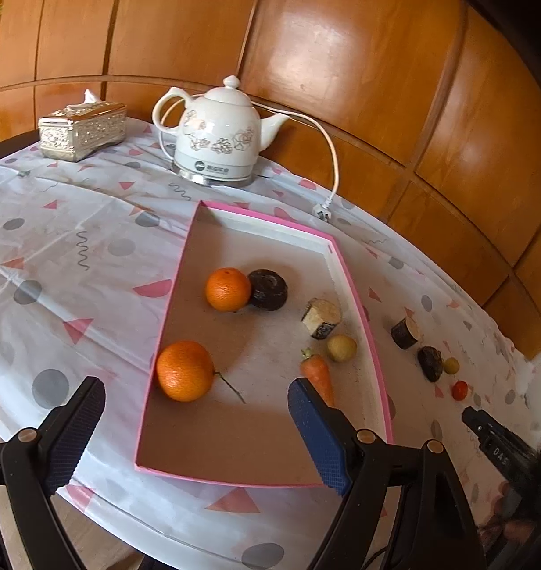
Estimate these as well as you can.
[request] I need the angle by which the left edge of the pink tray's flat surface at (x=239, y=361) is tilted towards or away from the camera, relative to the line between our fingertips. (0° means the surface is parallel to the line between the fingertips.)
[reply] Towards the camera by 9 degrees
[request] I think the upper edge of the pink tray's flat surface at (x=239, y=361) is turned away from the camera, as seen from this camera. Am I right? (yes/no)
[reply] Yes
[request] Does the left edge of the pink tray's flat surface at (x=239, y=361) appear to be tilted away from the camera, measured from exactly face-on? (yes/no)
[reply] No
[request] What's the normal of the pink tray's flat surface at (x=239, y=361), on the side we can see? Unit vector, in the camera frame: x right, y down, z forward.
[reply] [0.36, -0.69, -0.63]
